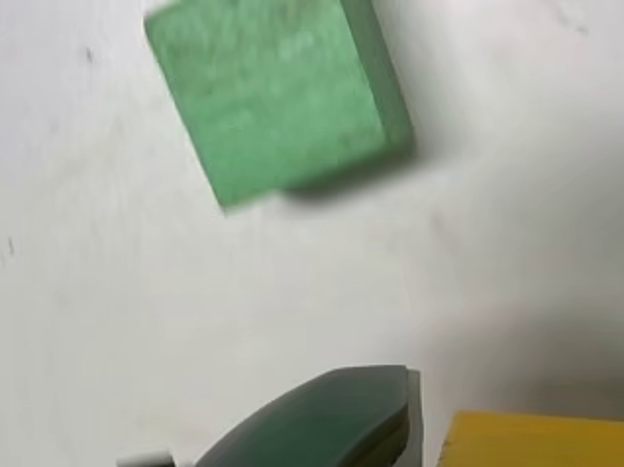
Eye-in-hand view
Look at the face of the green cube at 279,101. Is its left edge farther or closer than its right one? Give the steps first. Normal (right, down, forward): (-0.28, 0.20, -0.94)
Result: farther
